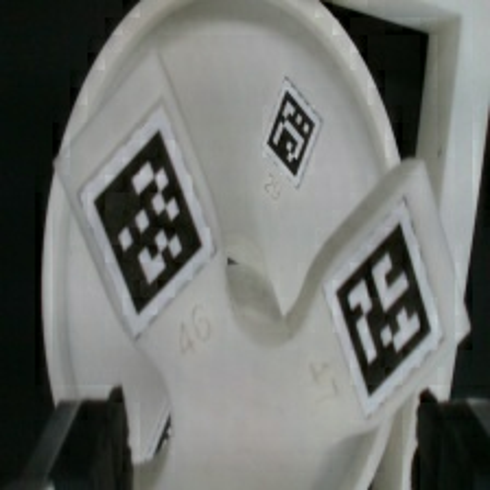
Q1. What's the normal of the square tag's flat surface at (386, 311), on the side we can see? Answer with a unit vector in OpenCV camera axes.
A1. (0.05, 0.17, -0.98)

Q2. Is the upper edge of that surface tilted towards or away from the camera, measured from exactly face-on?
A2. towards the camera

